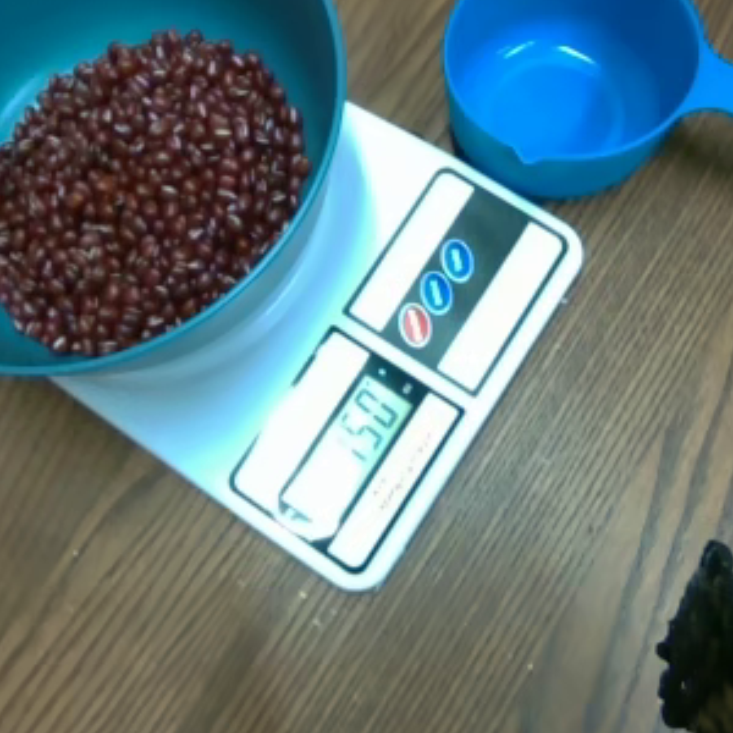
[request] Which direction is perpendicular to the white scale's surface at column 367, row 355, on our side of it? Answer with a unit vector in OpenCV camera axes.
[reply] (-0.01, -0.17, -0.98)
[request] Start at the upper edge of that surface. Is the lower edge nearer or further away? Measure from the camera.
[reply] Nearer
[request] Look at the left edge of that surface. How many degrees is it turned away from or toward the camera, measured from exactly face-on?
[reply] 1° away from the camera
